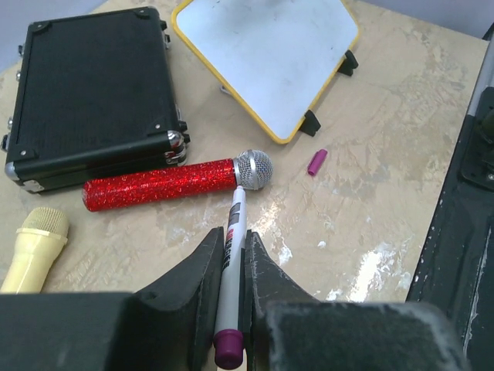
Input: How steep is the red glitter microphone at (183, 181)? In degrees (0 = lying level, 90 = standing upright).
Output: 3 degrees
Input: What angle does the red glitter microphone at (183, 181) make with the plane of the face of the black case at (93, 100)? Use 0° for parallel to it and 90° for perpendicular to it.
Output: 2 degrees
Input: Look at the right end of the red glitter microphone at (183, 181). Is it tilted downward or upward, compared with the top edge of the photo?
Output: up
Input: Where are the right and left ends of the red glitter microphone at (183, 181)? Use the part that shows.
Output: (272, 166) and (82, 198)
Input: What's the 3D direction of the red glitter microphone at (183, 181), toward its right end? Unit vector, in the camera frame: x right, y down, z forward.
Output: [0.99, -0.16, 0.03]
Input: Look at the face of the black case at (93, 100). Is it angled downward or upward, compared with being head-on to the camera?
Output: up
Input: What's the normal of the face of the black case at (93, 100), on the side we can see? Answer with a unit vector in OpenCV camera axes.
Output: [-0.01, -0.49, -0.87]
